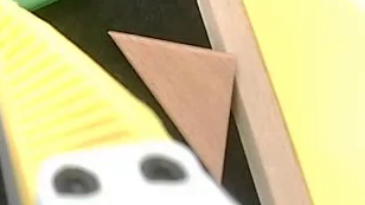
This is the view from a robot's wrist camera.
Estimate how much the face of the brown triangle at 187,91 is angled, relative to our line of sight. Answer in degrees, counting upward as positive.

4

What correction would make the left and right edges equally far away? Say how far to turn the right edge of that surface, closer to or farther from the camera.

Turn it closer to the camera by 16 degrees

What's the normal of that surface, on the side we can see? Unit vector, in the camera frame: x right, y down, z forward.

[0.27, -0.05, -0.96]

